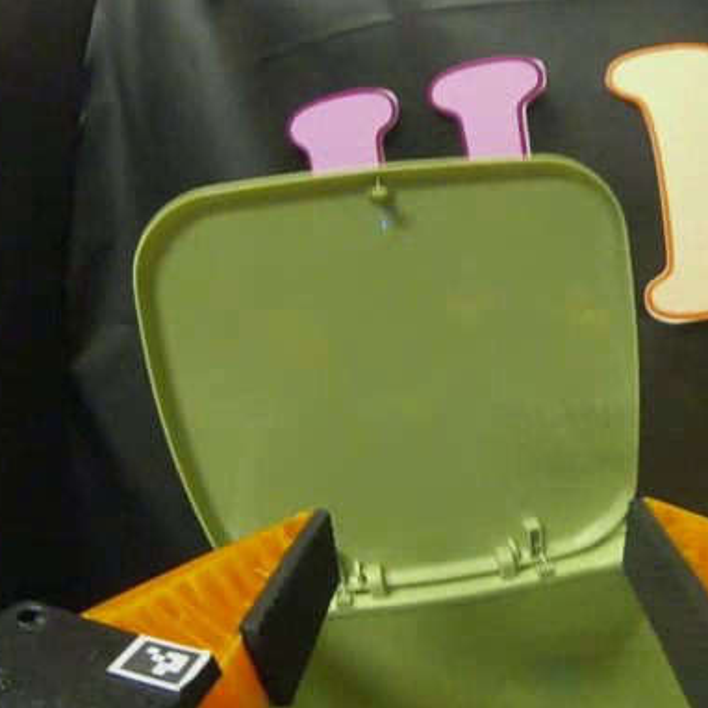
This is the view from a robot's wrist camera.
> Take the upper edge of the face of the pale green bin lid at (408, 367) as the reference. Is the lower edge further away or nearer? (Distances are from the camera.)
Further away
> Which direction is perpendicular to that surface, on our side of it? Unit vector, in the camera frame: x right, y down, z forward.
(0.06, 0.31, -0.95)
